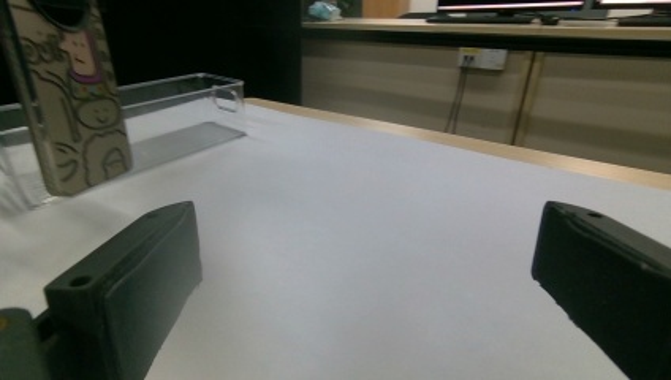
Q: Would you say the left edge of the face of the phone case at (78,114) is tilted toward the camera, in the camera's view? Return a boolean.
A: true
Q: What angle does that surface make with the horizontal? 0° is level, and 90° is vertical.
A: 89°
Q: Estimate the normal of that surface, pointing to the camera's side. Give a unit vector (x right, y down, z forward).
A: x=1.00, y=0.01, z=-0.10
